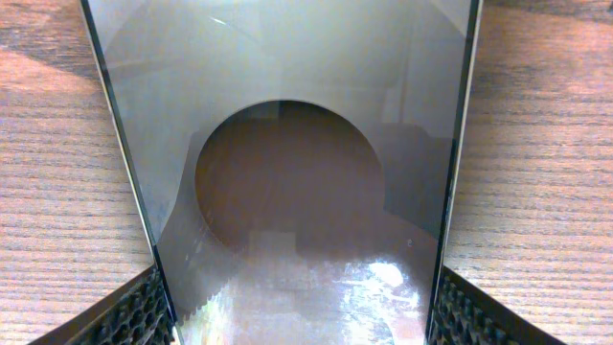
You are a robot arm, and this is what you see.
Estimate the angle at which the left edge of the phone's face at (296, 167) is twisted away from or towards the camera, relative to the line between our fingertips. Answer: 0 deg
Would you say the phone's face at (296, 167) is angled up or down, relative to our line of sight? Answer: down
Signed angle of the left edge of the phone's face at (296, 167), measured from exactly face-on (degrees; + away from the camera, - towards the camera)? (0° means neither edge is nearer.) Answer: 3
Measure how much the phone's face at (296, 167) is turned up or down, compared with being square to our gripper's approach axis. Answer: 6 deg up
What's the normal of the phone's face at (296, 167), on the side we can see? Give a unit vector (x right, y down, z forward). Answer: (-0.01, 0.34, -0.94)
